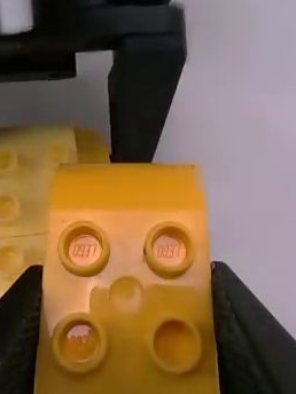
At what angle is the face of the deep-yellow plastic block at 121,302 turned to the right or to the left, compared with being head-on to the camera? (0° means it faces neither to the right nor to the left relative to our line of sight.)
3° right

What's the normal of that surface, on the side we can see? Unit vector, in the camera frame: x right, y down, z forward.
x=0.10, y=-0.22, z=-0.97

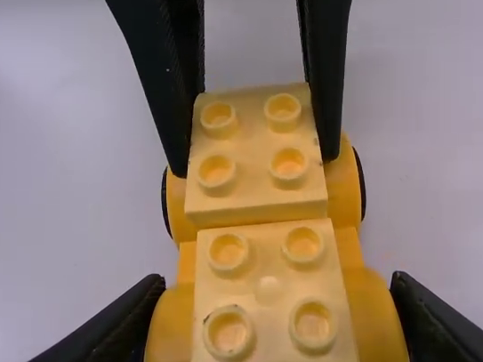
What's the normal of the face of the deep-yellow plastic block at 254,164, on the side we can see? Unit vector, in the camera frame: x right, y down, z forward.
x=-0.14, y=-0.46, z=-0.88

